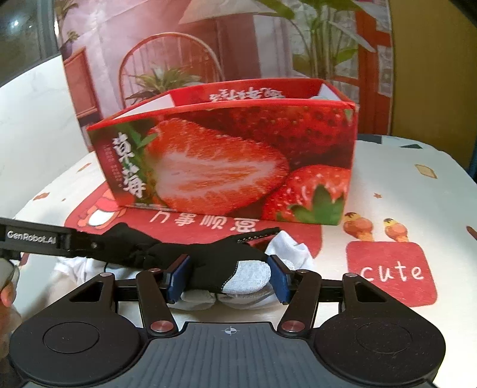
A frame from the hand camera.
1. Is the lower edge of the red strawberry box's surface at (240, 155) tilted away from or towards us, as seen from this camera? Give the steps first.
Normal (right, down, forward): x=-0.25, y=0.56, z=-0.79
Result: away
